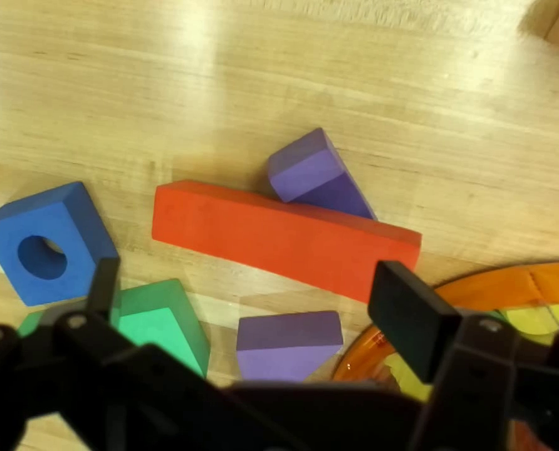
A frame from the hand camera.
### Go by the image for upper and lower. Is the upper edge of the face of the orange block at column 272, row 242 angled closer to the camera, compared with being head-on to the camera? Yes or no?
yes

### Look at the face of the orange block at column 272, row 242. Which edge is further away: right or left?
left

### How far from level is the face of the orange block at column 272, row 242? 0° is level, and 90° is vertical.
18°

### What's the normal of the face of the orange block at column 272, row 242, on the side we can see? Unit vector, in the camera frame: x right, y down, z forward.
x=-0.25, y=0.32, z=-0.91

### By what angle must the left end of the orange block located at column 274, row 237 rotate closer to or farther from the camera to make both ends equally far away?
turn it 11° closer to the camera

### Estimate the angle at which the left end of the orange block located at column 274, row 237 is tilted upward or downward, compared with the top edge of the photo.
15° up

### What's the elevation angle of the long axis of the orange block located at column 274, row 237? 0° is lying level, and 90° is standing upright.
17°

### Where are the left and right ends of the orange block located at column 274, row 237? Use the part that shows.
column 153, row 203 and column 413, row 275

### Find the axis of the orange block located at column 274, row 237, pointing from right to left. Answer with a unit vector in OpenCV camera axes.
x=-0.95, y=-0.26, z=0.17

